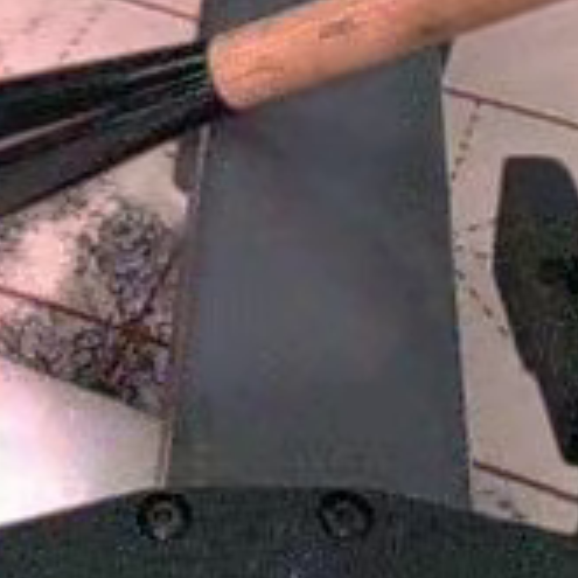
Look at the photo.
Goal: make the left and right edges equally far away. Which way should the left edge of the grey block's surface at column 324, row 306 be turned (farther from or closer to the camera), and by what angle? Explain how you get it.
Normal (right, down, forward): (0.09, -0.59, -0.80)
Result: Turn it farther from the camera by 8 degrees.
